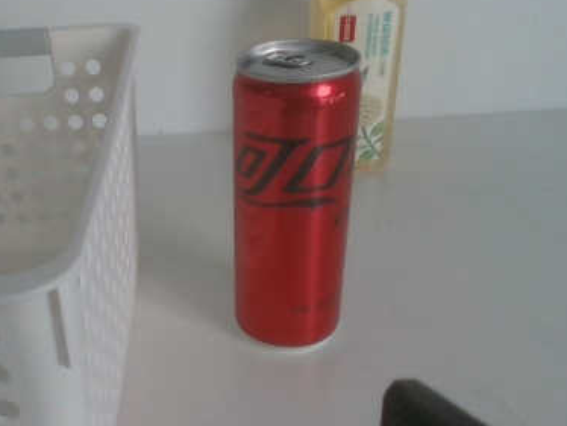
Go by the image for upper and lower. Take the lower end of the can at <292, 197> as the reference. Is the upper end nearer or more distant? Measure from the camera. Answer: nearer
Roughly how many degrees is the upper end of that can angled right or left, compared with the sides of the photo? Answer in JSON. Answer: {"direction": "right", "degrees": 1}
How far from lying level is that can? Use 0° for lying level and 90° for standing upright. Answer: 88 deg
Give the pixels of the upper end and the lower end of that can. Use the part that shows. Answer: <295, 40> and <290, 346>
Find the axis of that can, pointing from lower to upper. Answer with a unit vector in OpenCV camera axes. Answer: x=0.00, y=-0.88, z=-0.48
